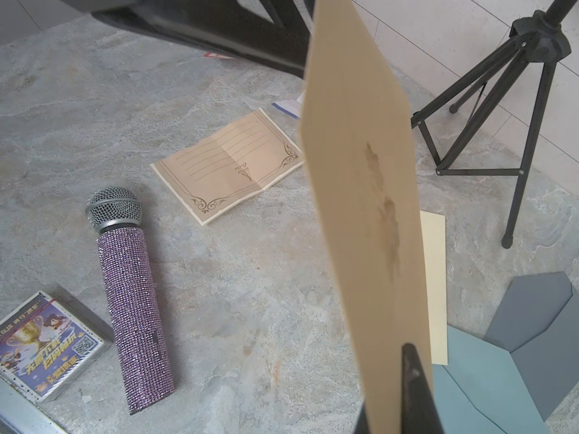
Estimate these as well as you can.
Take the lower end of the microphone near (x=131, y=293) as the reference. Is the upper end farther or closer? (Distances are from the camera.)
Farther
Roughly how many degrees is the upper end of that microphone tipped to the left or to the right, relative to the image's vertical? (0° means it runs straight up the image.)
11 deg left
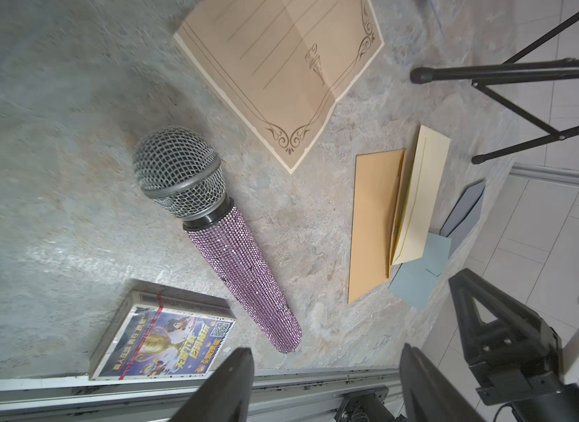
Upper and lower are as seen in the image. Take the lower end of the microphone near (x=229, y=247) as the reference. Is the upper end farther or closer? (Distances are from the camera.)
Closer
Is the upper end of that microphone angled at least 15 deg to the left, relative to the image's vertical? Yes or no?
Yes
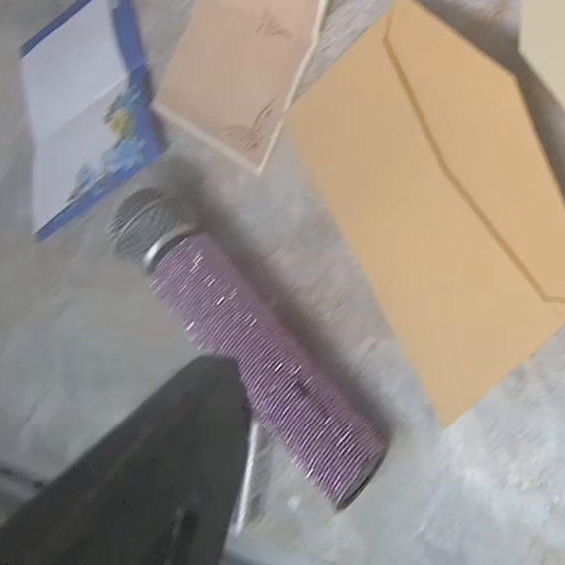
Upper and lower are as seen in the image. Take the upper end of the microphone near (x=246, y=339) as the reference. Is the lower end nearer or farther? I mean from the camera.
Nearer
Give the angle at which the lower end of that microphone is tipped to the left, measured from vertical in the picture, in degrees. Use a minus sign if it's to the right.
-39
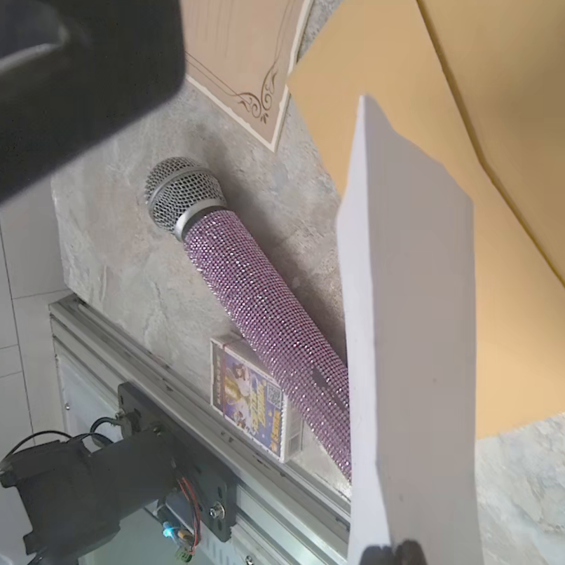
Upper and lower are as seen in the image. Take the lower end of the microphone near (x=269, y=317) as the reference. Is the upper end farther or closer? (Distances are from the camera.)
Farther
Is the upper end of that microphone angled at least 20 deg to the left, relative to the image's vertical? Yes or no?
Yes
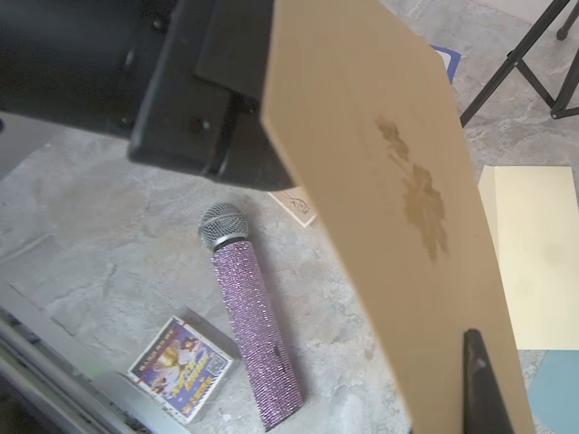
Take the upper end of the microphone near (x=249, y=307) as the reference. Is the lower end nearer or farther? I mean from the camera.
Nearer
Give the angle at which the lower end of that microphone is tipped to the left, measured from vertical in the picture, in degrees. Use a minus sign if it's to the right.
-18
